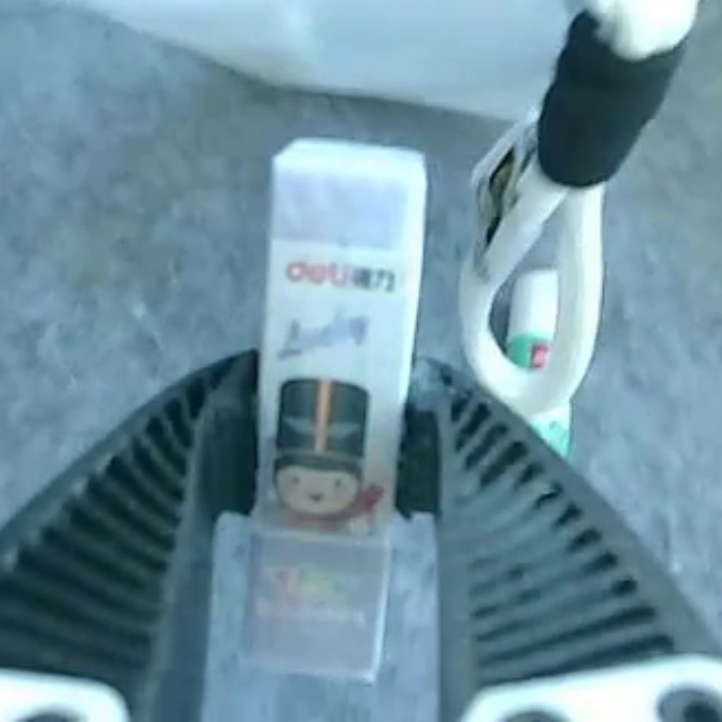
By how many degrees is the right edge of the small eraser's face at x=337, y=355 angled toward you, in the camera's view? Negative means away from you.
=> 8
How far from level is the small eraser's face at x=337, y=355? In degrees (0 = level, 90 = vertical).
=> 49 degrees.
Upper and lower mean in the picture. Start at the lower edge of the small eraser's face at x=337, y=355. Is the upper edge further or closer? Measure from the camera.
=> Closer.
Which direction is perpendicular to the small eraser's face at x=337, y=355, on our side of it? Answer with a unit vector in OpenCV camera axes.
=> [-0.11, 0.37, -0.92]
